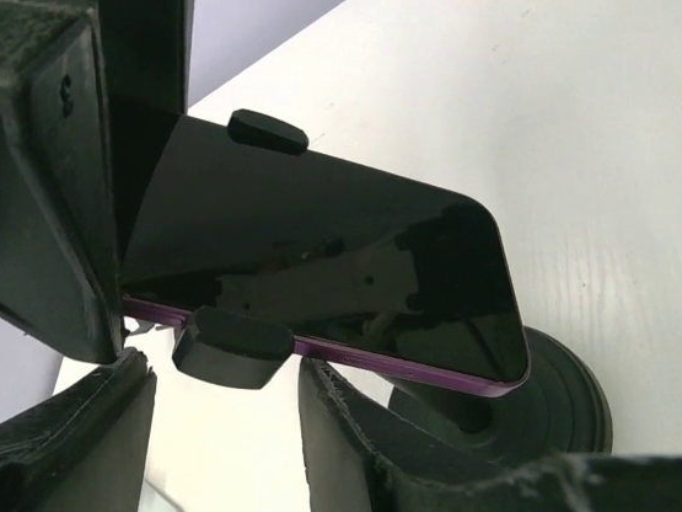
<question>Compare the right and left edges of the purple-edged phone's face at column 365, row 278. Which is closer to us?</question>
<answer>left</answer>
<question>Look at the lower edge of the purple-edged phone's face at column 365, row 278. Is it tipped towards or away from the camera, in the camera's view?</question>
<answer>towards</answer>
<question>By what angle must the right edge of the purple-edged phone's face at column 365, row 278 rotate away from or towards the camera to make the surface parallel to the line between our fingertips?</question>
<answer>turn it towards the camera by 15°</answer>
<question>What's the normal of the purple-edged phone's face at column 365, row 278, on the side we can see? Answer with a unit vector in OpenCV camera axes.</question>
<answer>(0.40, -0.54, -0.74)</answer>
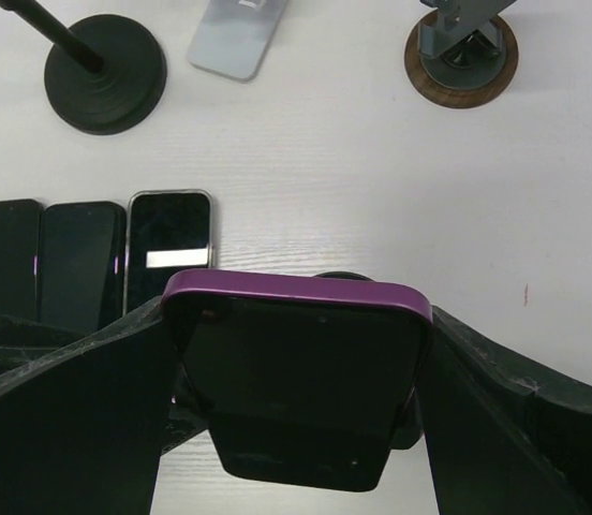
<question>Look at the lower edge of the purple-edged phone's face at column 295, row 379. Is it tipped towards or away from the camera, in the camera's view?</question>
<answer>away</answer>
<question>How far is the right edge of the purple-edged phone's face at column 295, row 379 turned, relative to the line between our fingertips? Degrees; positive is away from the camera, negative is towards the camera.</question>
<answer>-6</answer>
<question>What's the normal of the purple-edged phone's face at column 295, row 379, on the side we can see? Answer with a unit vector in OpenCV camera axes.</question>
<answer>(-0.12, 0.73, -0.67)</answer>
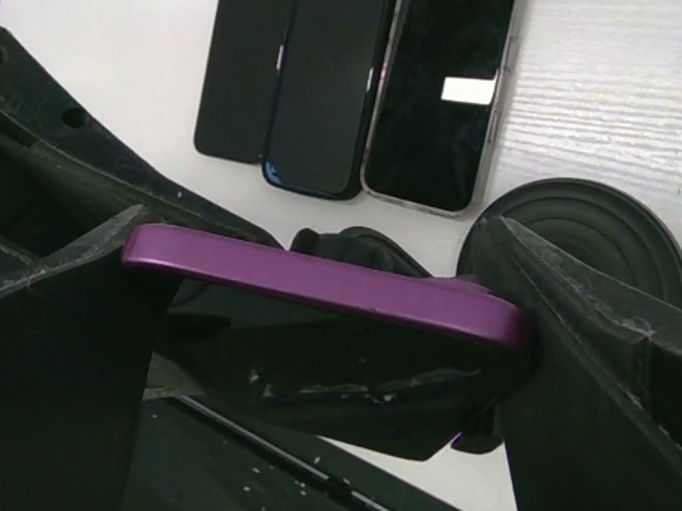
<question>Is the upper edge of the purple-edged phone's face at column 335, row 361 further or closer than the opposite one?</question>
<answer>closer</answer>
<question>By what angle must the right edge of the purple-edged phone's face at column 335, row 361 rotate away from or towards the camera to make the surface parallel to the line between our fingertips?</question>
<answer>turn it away from the camera by 11°</answer>
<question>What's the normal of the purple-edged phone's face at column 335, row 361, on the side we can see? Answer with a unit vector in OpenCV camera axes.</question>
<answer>(-0.19, 0.77, -0.61)</answer>
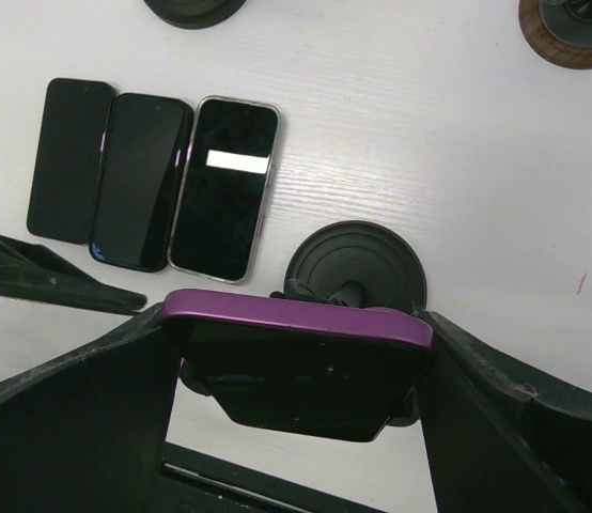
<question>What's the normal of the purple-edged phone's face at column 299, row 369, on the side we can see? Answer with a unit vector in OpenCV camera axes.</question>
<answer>(-0.13, 0.80, -0.59)</answer>
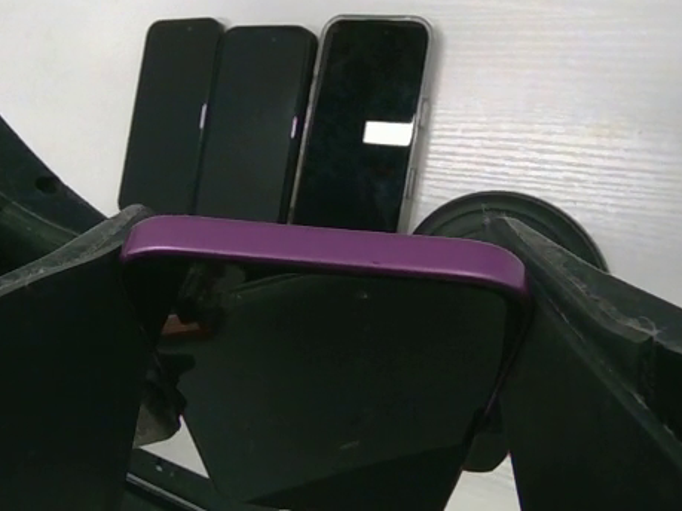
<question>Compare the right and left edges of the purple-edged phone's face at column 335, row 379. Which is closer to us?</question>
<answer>right</answer>
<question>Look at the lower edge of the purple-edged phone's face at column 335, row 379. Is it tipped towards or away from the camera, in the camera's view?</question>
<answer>away</answer>
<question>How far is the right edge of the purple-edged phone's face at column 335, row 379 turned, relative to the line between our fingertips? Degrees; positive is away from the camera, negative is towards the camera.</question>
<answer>-5</answer>
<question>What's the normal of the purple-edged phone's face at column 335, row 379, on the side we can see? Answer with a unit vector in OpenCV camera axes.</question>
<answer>(-0.09, 0.74, -0.66)</answer>
